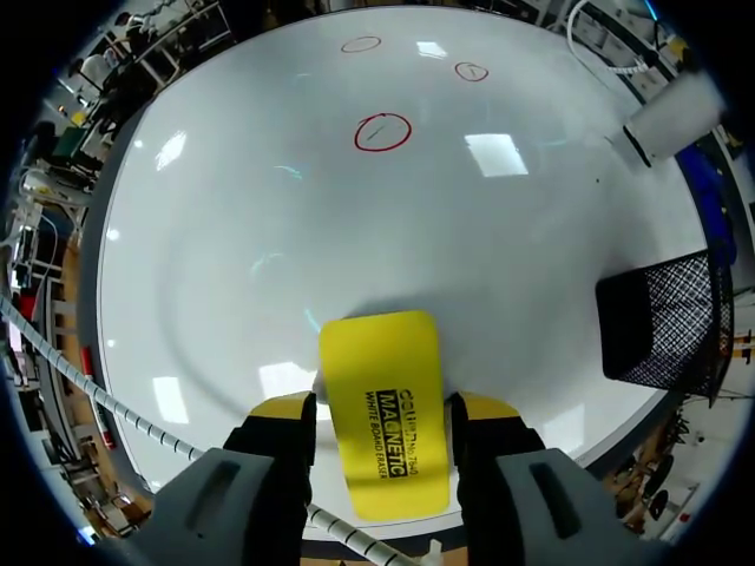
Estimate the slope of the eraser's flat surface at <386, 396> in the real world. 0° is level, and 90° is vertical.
1 deg
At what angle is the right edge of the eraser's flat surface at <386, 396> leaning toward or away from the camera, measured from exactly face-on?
1 deg toward the camera
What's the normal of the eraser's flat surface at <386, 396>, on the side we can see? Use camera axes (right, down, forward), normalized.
[-0.05, -0.18, -0.98]
